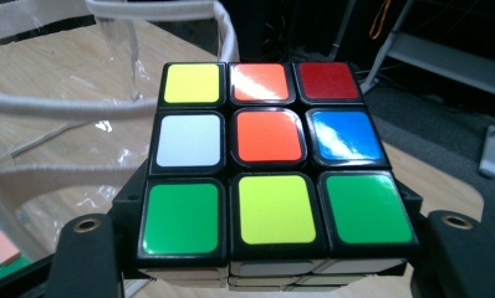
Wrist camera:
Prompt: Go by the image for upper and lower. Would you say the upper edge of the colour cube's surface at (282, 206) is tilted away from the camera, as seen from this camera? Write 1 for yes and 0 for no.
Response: 1

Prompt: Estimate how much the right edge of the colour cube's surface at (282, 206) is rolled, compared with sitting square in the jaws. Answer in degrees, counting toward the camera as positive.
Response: 1

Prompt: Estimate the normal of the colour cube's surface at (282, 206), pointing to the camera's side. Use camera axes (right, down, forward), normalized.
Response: x=0.05, y=-0.51, z=-0.86

